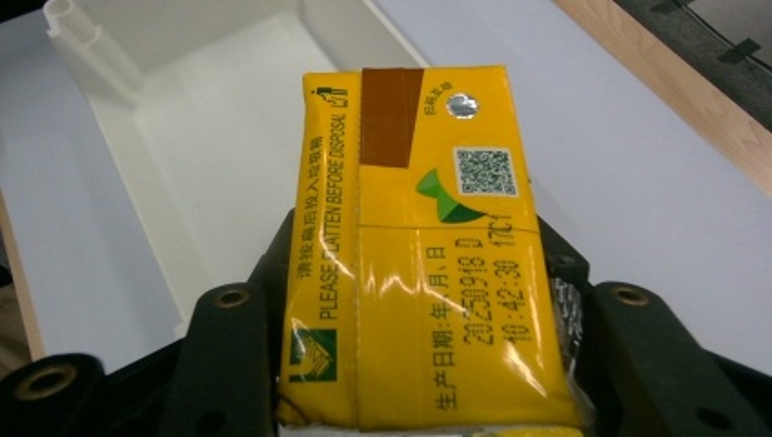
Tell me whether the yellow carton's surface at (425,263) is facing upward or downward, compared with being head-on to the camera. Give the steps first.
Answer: Normal (right, down, forward): x=-0.04, y=-0.42, z=-0.91
Result: Up.
